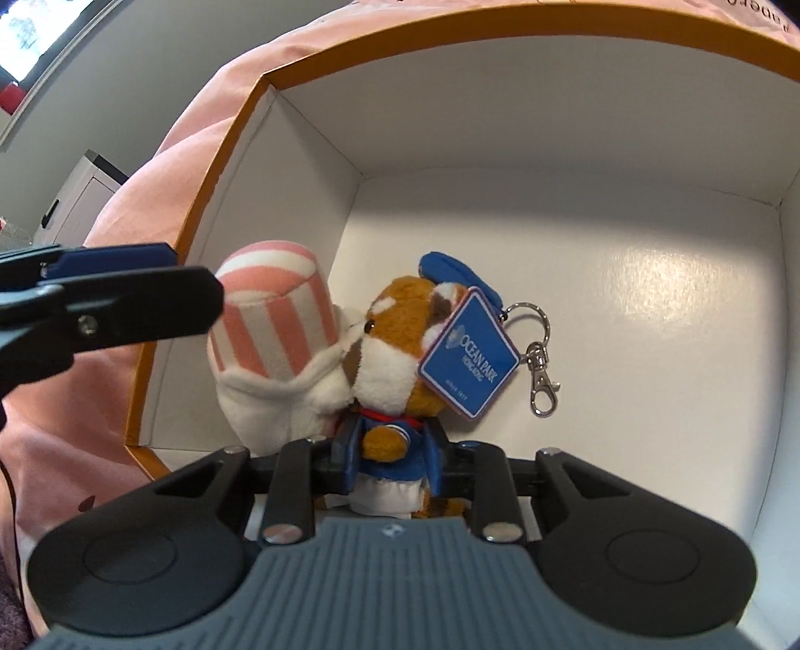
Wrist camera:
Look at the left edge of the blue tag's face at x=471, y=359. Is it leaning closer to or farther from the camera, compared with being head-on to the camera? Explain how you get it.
Normal (right, down, forward): [0.64, 0.26, -0.72]
Result: closer to the camera
